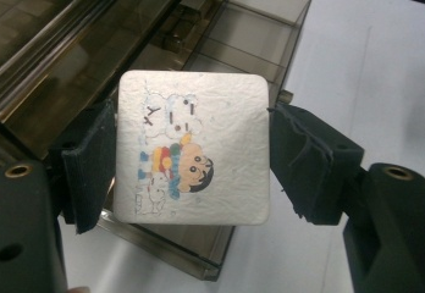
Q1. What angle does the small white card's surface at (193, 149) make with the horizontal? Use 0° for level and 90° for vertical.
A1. 22°

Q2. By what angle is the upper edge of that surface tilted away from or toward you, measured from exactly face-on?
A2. 5° away

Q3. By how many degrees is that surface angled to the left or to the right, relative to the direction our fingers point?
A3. 4° right

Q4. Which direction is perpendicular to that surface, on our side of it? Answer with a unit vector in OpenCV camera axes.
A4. (0.20, -0.09, -0.98)

